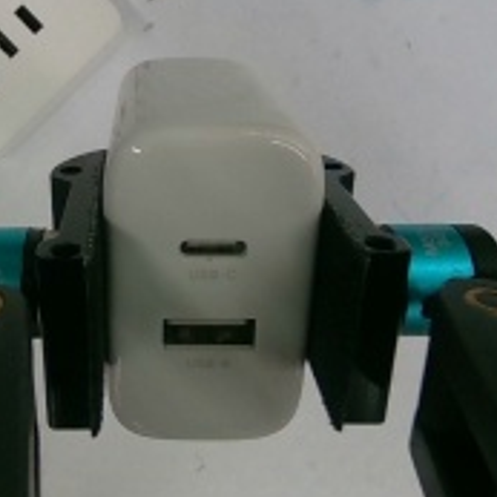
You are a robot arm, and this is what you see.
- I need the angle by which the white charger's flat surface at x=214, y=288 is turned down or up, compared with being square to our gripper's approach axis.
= 0°
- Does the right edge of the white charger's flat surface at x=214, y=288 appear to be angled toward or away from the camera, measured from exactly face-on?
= away from the camera
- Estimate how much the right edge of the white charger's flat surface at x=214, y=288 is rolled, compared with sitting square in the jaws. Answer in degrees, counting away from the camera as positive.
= 1
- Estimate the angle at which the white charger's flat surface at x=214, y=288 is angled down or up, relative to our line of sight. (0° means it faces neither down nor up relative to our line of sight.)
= down by 29°
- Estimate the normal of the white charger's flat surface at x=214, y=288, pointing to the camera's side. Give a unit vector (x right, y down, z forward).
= [0.19, 0.42, -0.88]
